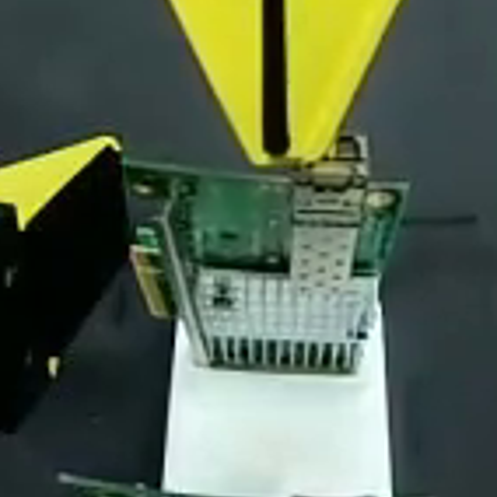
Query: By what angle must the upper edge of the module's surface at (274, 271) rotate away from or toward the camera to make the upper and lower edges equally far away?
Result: turn it 63 degrees away from the camera
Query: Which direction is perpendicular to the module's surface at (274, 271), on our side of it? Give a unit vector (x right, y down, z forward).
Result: x=-0.09, y=0.87, z=-0.48
